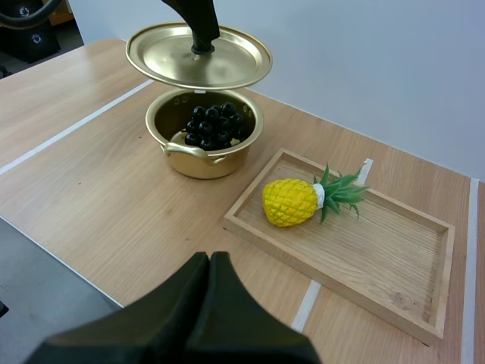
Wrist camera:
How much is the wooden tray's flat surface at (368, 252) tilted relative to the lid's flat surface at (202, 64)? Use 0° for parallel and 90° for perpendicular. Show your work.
Normal (right, down, forward): [0.07, -0.66, -0.75]
Other normal: [0.14, -0.61, -0.78]
Result: 5 deg
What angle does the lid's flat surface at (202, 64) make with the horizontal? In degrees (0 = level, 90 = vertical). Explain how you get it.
Normal (right, down, forward): [0.14, -0.61, -0.78]
Up: [0.07, -0.66, -0.75]
Result: 5 deg
